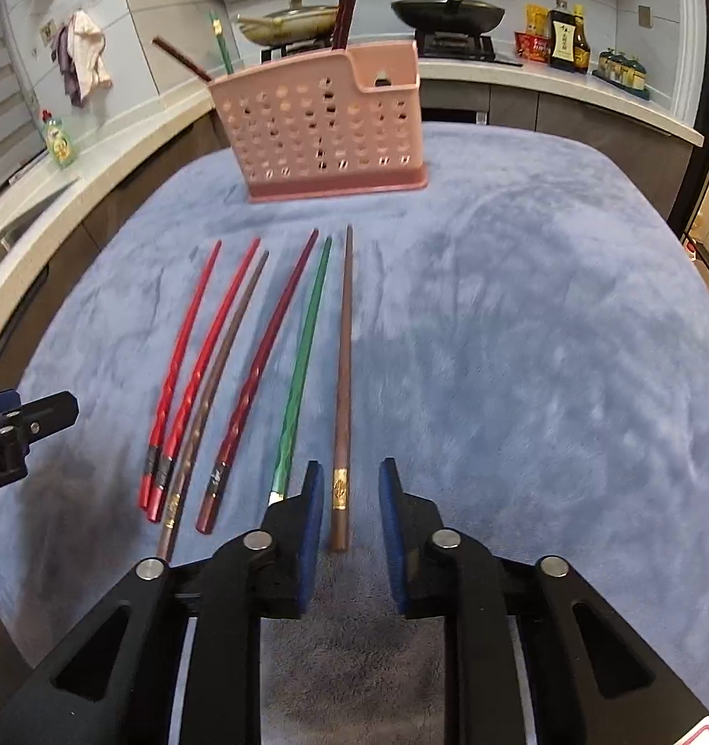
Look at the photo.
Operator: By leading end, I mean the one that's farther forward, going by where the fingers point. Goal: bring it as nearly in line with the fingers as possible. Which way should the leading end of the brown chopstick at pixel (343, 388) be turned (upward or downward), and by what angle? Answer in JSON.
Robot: {"turn": "down", "degrees": 43}
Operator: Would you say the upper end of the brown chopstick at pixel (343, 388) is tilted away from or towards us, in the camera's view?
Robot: Away
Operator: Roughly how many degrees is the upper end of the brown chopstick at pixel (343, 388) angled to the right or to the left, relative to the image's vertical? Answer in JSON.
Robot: {"direction": "right", "degrees": 2}
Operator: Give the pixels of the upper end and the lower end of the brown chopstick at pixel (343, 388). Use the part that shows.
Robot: (350, 225) and (339, 551)
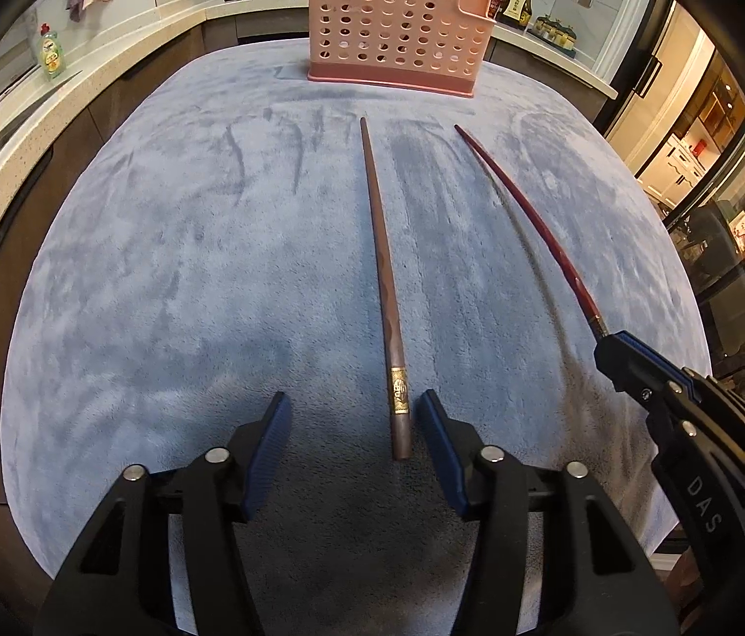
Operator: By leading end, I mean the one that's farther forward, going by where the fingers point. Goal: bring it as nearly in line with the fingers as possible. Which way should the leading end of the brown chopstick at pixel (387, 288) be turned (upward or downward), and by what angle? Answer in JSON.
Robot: {"turn": "down", "degrees": 50}
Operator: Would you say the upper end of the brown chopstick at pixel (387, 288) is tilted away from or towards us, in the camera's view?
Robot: Away
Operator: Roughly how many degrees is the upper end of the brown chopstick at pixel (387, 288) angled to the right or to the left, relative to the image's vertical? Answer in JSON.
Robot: {"direction": "left", "degrees": 7}
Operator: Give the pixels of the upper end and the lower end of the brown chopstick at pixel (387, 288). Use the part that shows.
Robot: (362, 118) and (404, 460)
